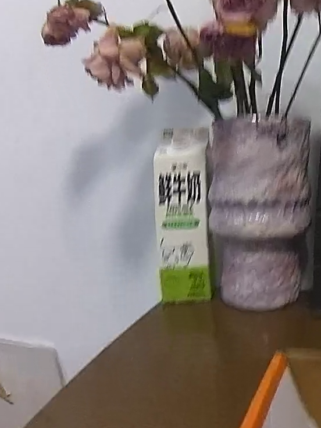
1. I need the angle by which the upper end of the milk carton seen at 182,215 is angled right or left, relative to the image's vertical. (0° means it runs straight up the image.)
2° left
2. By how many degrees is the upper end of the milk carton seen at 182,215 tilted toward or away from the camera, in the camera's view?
7° toward
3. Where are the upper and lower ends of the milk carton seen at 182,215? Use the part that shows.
182,128 and 187,302
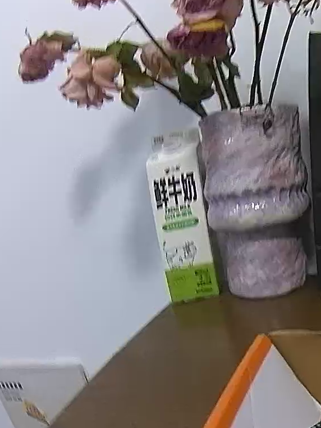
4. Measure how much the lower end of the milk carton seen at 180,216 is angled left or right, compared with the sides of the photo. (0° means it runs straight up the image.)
8° right
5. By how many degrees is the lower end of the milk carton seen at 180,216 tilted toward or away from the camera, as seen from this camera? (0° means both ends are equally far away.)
5° away
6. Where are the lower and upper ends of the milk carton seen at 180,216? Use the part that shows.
194,301 and 171,131
